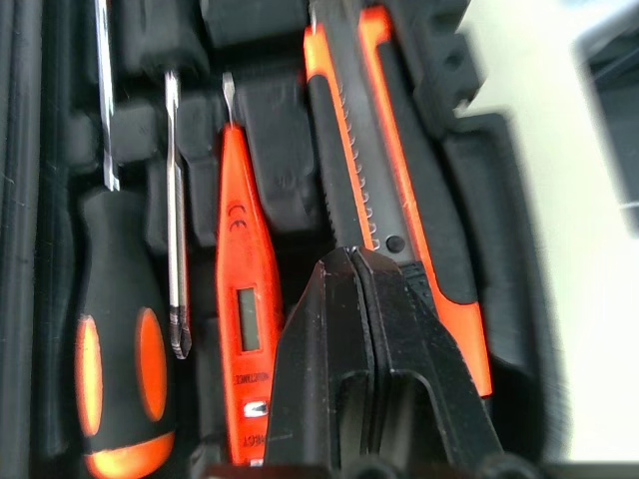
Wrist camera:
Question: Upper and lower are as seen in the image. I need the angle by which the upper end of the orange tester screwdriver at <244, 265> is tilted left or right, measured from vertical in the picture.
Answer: 3° left

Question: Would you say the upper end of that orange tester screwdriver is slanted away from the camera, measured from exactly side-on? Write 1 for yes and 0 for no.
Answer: 1

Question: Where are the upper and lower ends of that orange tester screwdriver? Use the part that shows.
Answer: <233, 73> and <257, 465>

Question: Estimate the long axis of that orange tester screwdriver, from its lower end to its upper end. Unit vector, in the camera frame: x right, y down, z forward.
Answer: x=-0.10, y=-0.96, z=0.24

